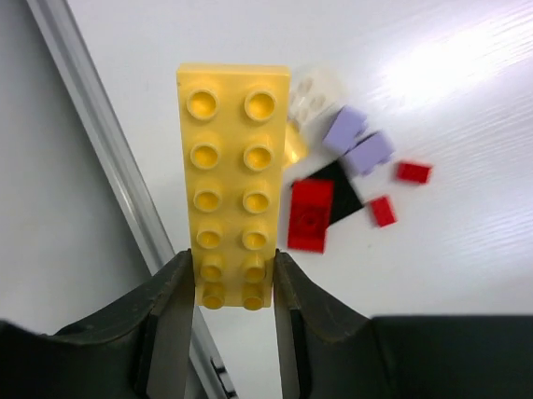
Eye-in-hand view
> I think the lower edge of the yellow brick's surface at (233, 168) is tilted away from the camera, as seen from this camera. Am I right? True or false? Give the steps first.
Normal (right, down, forward): [0.00, 0.52, -0.86]
Result: True
